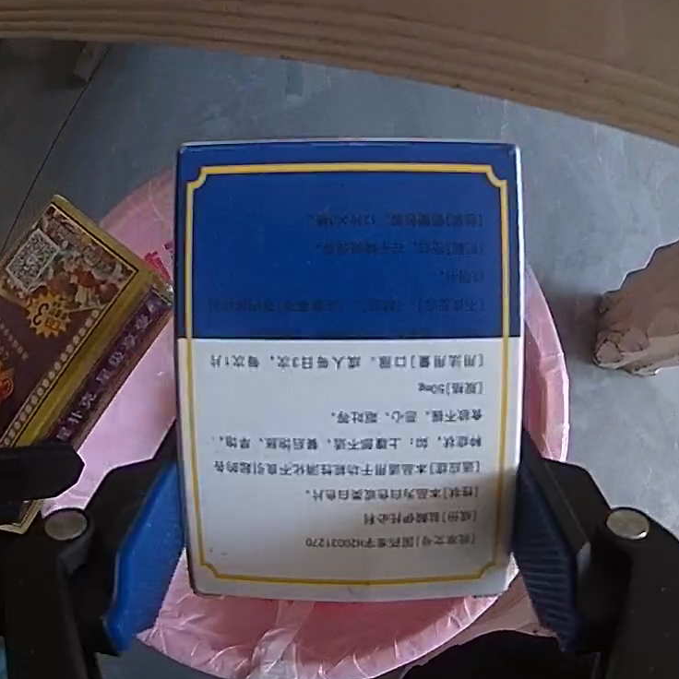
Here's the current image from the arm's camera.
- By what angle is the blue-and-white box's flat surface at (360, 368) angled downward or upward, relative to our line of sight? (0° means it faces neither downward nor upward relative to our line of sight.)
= 9 degrees down
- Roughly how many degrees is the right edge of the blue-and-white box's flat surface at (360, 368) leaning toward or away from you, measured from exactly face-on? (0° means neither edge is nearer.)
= 0 degrees
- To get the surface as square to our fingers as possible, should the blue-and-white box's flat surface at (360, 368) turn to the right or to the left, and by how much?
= turn it 1 degree right
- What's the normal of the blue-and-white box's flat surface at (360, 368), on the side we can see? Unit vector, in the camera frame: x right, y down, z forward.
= [-0.03, 0.10, -0.99]
